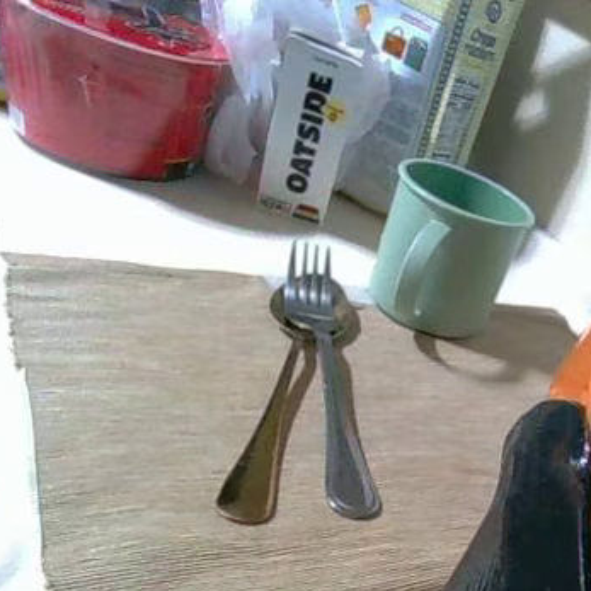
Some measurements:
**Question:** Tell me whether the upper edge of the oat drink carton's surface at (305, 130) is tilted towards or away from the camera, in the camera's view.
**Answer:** Towards.

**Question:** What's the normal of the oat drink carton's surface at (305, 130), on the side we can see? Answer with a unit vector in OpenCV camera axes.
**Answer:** x=-0.11, y=0.54, z=-0.84

